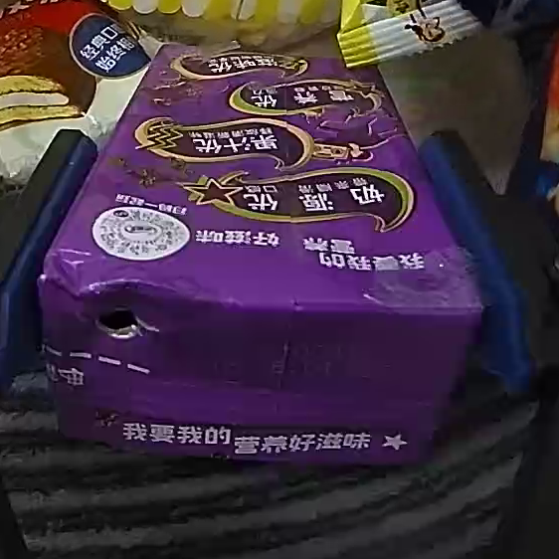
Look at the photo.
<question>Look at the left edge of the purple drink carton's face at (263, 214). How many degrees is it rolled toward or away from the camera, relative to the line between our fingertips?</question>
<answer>5° toward</answer>
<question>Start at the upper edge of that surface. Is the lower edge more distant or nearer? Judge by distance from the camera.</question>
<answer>Nearer</answer>
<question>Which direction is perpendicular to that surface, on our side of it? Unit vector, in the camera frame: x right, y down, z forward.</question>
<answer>x=0.11, y=-0.76, z=-0.64</answer>
